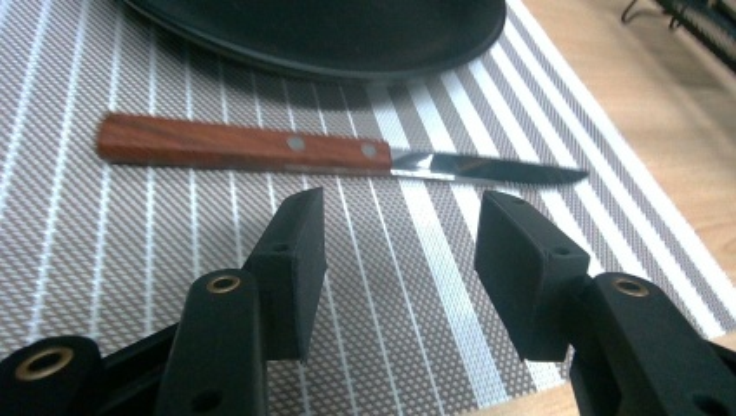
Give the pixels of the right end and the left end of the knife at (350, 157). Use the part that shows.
(585, 178) and (98, 136)
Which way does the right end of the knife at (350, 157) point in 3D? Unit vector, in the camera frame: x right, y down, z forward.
(0.94, 0.04, 0.33)
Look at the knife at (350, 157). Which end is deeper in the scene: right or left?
the right end
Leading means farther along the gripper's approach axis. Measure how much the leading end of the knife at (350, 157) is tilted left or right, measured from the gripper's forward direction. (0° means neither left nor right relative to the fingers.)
right by 72°
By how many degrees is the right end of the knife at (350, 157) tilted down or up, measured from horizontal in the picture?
down by 5°
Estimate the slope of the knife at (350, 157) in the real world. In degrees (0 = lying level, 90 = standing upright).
2°
